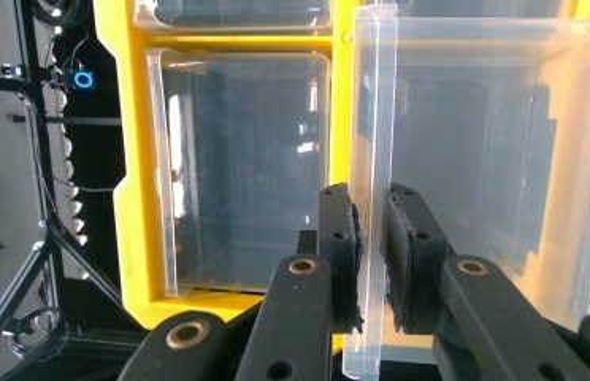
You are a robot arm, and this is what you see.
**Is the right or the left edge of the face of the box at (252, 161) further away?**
Left

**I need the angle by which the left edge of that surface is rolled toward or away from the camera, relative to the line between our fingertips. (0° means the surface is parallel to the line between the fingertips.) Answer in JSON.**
{"direction": "none", "degrees": 0}

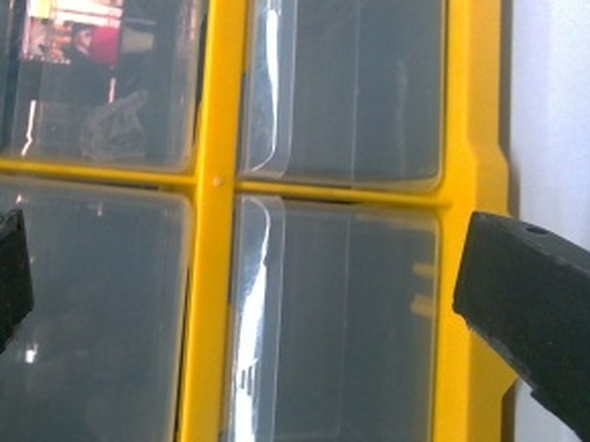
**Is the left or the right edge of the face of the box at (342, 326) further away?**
Right

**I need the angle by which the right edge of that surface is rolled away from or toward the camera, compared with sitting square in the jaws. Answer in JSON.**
{"direction": "away", "degrees": 16}

